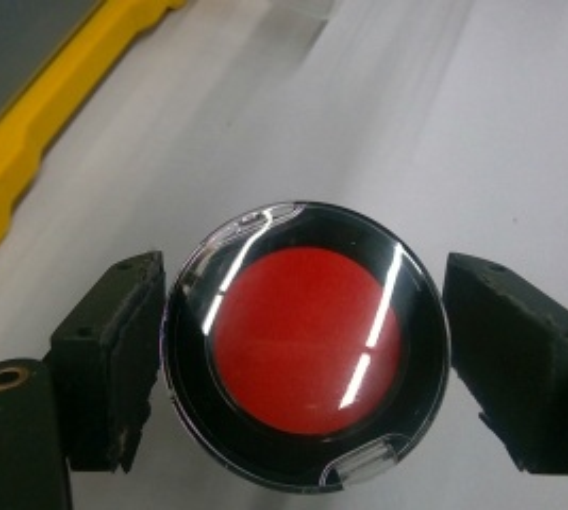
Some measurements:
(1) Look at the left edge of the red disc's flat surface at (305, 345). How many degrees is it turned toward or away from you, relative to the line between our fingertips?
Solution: 1° away from me
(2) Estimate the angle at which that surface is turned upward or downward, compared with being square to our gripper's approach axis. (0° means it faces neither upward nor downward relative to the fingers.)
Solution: 35° upward
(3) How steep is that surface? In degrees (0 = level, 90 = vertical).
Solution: 7°
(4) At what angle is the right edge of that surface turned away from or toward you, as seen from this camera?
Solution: 4° away from me
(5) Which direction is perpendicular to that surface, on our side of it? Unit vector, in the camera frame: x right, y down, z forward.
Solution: (0.03, -0.30, -0.95)
